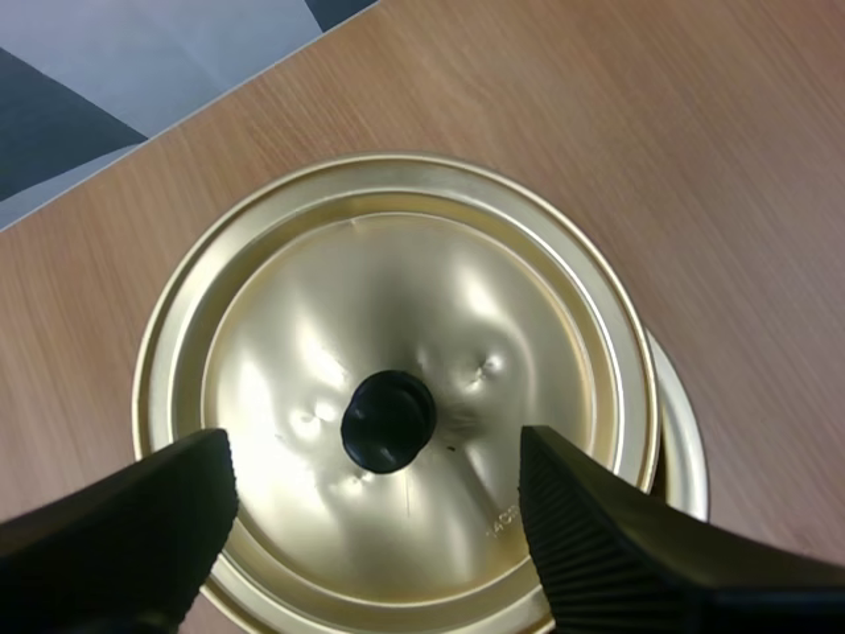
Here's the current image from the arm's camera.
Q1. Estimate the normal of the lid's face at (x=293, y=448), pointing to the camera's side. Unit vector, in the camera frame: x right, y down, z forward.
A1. x=-0.14, y=-0.09, z=-0.99

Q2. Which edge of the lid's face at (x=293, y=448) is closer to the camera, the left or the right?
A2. The right edge.

